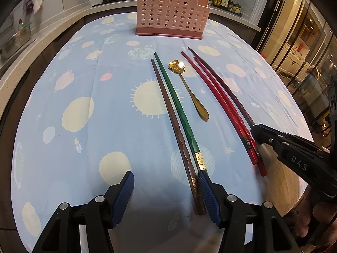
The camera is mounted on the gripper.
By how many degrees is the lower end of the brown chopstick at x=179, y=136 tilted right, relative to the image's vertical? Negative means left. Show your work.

Ends: lower x=202, y=214; upper x=152, y=59
Result: 18

